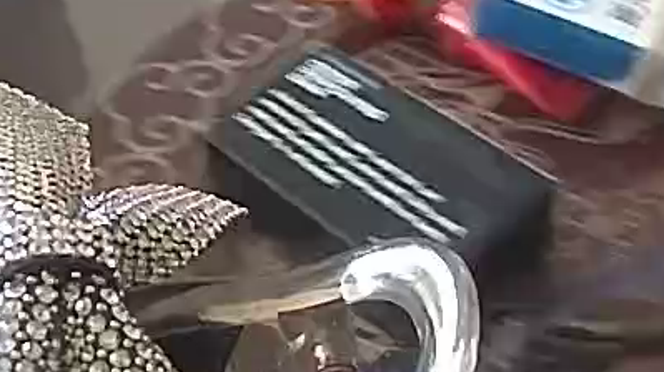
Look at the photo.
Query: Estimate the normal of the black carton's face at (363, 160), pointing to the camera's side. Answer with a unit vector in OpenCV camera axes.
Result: (-0.12, -0.68, -0.73)
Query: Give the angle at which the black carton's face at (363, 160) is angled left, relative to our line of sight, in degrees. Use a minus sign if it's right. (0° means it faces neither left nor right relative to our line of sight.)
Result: 8
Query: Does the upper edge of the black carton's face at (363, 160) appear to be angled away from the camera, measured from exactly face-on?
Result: Yes
